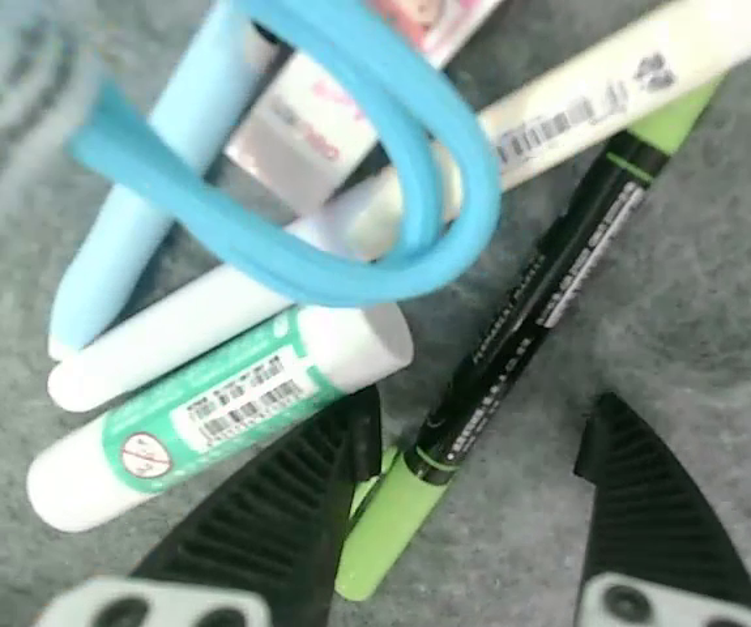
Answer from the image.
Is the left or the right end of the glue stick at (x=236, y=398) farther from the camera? Left
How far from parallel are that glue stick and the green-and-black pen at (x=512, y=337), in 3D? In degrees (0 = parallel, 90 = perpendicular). 31 deg
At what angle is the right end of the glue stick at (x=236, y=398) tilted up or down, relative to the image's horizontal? 28 deg up
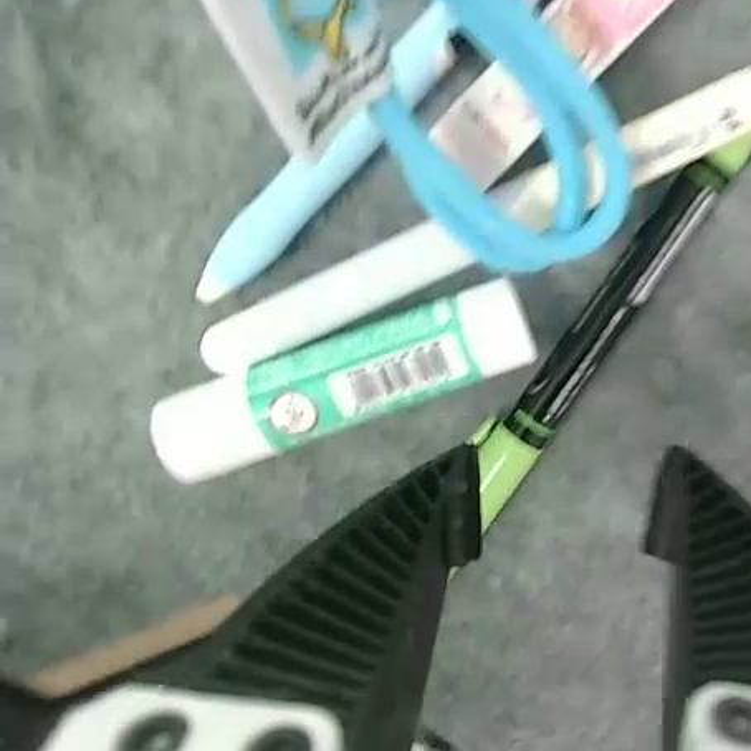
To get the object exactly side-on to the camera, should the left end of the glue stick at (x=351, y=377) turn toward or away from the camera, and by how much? Turn it 20 deg toward the camera
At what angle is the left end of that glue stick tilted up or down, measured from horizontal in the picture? 21 deg down
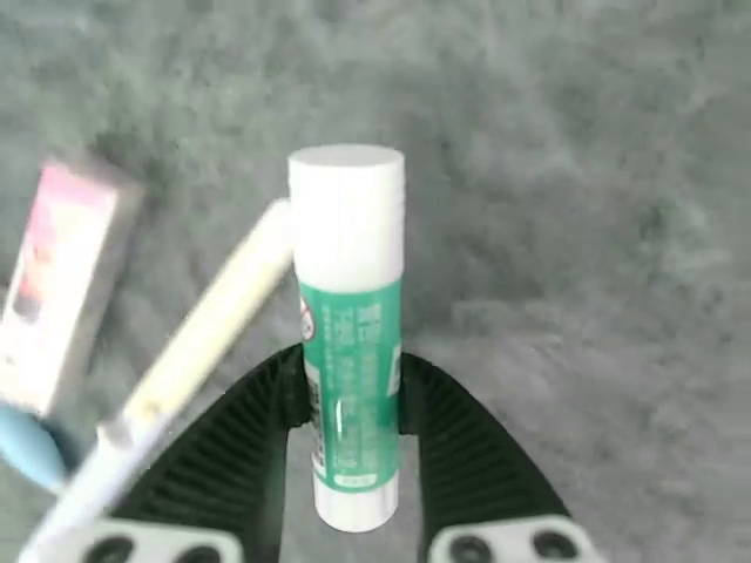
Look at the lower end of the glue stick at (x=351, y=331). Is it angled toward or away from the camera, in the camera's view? Away
